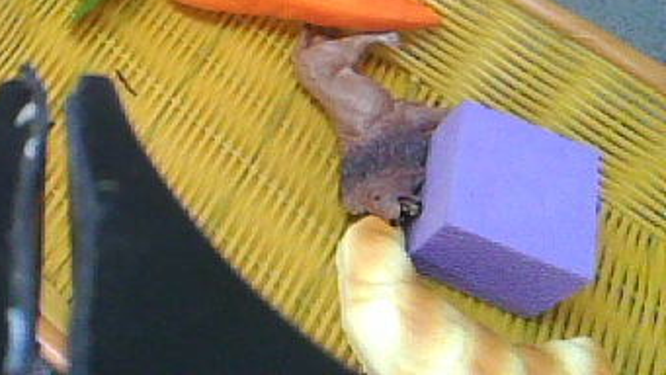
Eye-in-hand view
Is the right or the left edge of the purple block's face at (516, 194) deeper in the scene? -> right
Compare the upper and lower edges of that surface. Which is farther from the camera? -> upper
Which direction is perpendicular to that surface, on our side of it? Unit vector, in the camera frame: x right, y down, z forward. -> (0.29, -0.39, -0.87)
